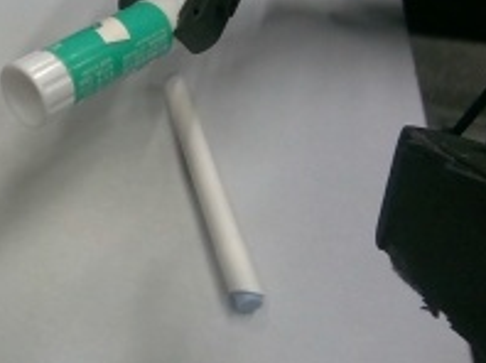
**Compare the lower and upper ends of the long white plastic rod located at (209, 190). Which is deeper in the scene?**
the upper end

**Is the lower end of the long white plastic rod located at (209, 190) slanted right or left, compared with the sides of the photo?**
right

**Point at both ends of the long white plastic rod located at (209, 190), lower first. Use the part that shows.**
(252, 311) and (170, 77)

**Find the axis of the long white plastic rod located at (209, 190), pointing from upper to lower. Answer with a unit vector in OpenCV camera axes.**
x=0.29, y=0.74, z=-0.61

